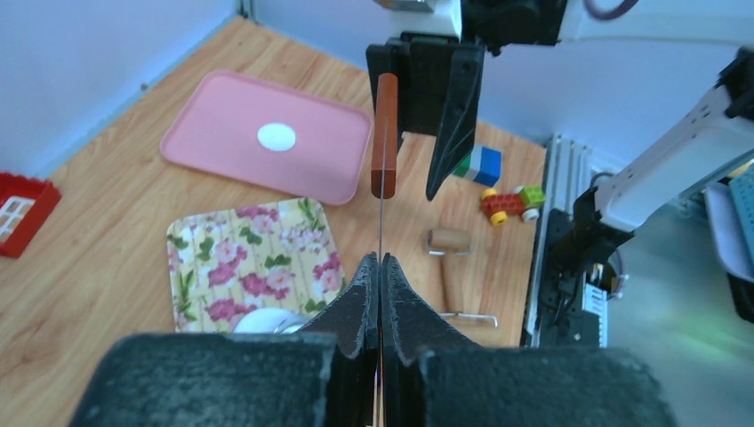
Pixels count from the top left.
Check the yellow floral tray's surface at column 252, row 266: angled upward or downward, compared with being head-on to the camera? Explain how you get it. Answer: Normal (right, down, forward): [0.20, -0.53, -0.82]
Result: up
